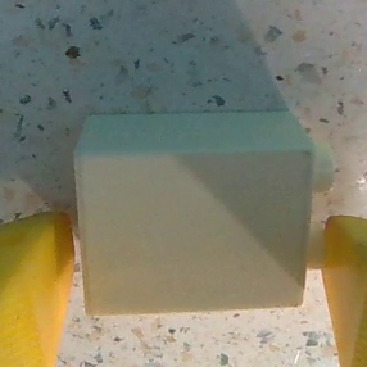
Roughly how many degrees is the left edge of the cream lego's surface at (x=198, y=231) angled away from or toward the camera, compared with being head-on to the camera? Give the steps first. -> Normal (right, down, forward): [0.05, 0.44, -0.89]
Result: Toward by 5 degrees.
